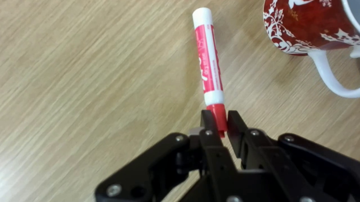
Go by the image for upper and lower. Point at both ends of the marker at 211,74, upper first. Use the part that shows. 200,7 and 221,137
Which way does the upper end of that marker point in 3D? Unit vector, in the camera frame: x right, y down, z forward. x=-0.12, y=-0.96, z=0.26
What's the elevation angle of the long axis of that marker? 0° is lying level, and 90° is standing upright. 22 deg
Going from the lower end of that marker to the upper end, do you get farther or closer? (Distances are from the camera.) farther
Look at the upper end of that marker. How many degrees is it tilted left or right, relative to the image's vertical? 10 deg left
